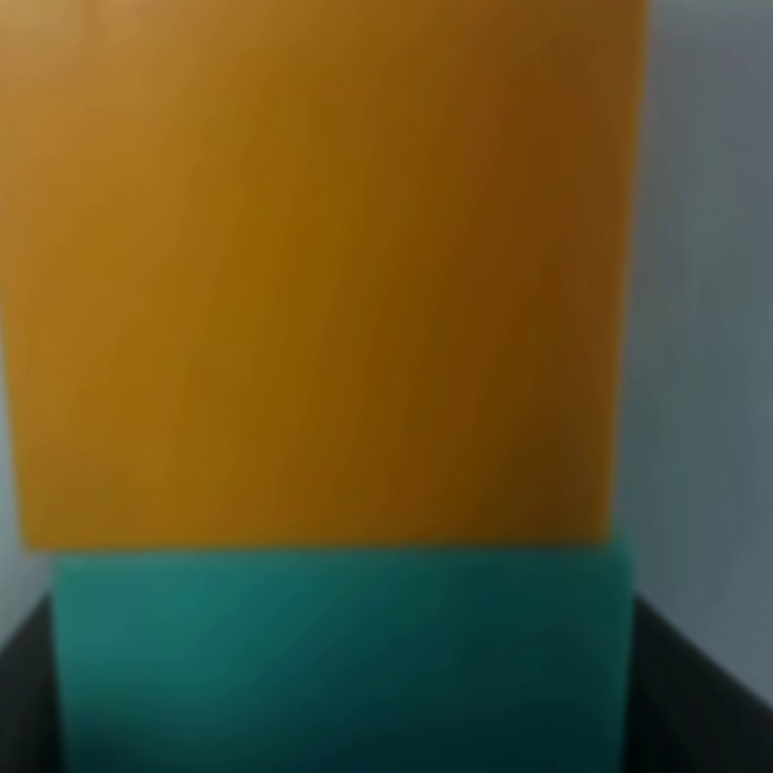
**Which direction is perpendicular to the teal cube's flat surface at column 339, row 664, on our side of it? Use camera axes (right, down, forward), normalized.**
[0.06, 0.36, -0.93]

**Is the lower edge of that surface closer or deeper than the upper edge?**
Deeper

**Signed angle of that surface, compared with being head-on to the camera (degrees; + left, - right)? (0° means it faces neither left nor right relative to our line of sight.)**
-1

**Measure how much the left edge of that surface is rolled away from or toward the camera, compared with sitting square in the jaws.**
Away from the camera by 3°

